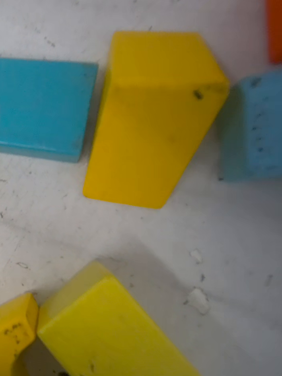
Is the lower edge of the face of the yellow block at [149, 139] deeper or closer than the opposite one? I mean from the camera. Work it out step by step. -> Normal (right, down, forward): [0.10, 0.61, -0.79]
Result: Deeper
